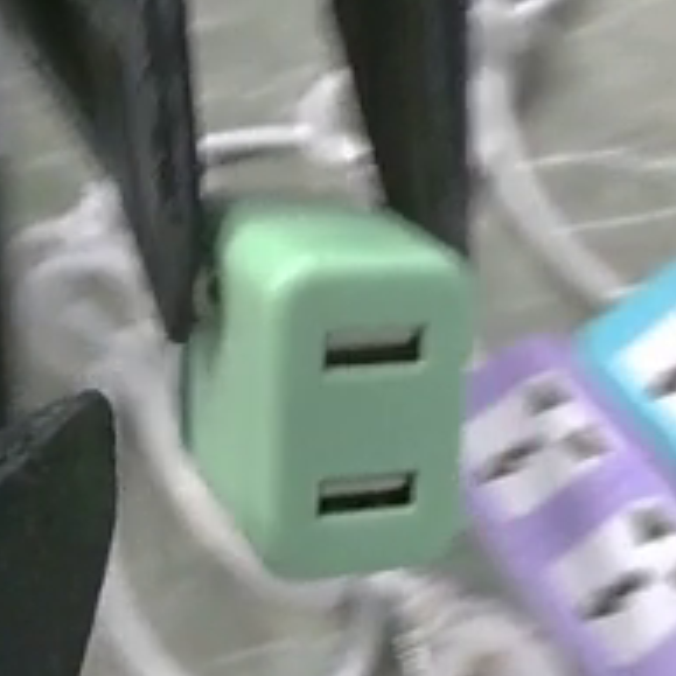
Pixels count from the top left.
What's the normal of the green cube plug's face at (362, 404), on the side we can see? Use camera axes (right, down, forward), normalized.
x=0.32, y=0.27, z=-0.91

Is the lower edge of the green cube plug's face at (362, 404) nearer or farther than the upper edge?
farther

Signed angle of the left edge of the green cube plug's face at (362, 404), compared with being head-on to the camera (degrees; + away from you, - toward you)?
-21

